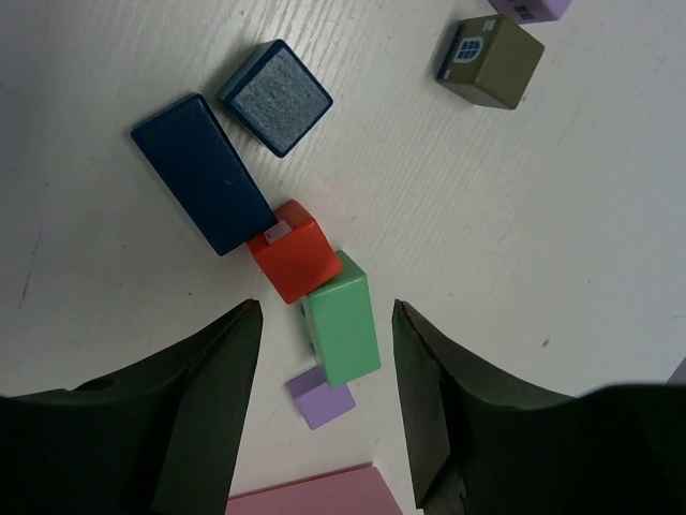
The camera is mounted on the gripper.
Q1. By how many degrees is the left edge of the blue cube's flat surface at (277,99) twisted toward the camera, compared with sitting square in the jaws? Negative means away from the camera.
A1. 22

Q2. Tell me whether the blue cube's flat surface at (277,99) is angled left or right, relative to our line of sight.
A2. Right.

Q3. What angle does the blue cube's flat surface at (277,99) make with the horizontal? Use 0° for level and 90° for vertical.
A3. 1°.

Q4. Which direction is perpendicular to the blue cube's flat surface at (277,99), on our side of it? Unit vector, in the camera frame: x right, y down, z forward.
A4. x=0.37, y=0.38, z=-0.85

